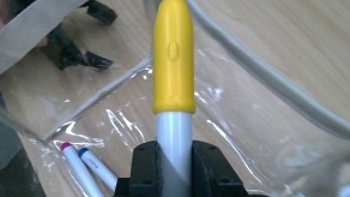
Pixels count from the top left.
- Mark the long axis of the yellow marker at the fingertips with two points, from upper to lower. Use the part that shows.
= (173,0) and (175,113)
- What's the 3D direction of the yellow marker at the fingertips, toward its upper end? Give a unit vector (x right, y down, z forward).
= (-0.01, -0.98, 0.21)
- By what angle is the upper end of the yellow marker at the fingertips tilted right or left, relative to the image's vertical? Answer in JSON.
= {"direction": "left", "degrees": 1}
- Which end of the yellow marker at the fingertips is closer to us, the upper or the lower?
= lower
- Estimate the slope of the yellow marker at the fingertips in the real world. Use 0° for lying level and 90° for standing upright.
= 16°
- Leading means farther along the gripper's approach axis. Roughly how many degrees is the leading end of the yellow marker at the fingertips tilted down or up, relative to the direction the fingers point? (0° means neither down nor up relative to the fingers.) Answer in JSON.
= {"direction": "up", "degrees": 70}
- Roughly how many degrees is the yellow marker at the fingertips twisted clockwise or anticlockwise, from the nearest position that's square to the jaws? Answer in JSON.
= {"direction": "anticlockwise", "degrees": 1}
